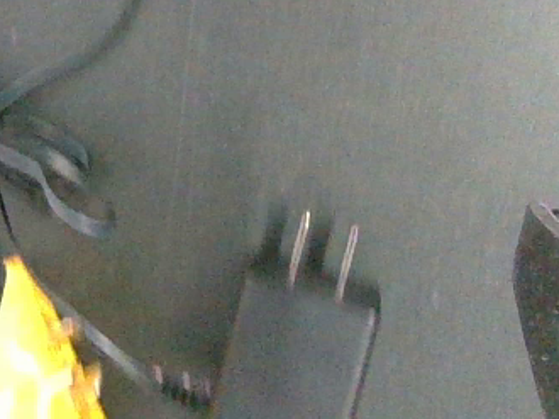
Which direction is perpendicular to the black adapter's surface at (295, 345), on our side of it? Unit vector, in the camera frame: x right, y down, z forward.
[-0.12, 0.16, -0.98]

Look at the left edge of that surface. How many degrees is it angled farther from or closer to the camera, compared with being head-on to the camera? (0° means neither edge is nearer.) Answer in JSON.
{"direction": "farther", "degrees": 6}

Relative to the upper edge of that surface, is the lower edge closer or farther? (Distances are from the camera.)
farther

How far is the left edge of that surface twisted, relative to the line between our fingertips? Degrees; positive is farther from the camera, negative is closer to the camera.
8

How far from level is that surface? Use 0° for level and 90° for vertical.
2 deg

